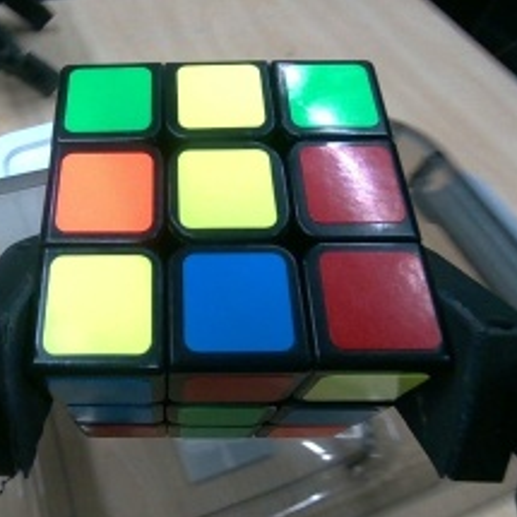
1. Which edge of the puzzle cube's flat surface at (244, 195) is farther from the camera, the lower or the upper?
The upper edge.
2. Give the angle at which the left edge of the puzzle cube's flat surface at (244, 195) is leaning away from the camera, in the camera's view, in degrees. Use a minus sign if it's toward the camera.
-8
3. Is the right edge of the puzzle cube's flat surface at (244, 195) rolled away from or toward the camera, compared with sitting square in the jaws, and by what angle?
Toward the camera by 1 degree.
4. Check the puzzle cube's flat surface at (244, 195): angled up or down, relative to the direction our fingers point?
Up.
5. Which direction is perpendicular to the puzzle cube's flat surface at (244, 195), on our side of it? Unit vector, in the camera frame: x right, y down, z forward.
x=0.15, y=-0.42, z=-0.90
